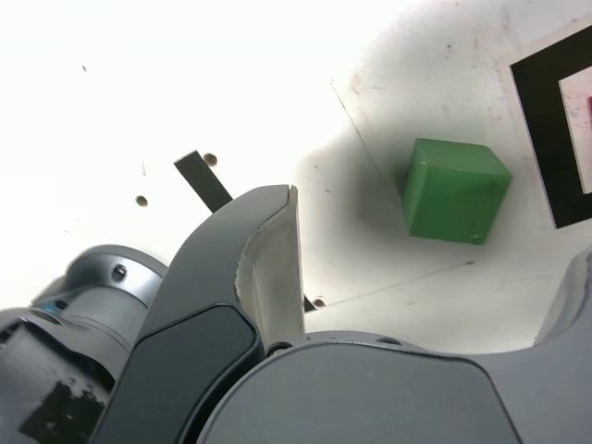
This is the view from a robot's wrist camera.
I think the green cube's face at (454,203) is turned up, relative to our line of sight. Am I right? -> No.
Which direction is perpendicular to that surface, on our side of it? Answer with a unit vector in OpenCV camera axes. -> [-0.14, 0.52, -0.84]
